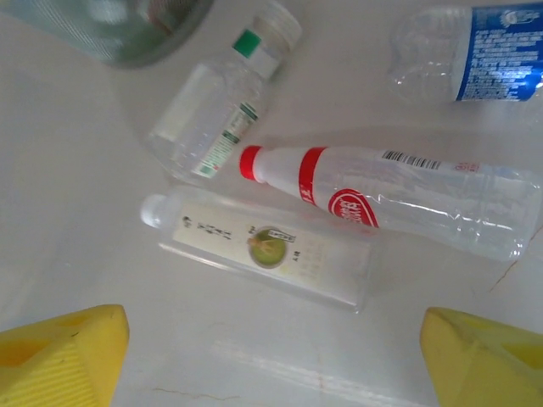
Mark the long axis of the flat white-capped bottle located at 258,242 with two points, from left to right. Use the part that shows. 142,205 and 374,278
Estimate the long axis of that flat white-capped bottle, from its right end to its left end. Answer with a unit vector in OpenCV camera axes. (-0.90, -0.23, 0.38)
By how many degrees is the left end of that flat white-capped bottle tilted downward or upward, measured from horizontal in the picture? 17° up.
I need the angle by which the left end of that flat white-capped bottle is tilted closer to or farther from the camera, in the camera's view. 26° farther.
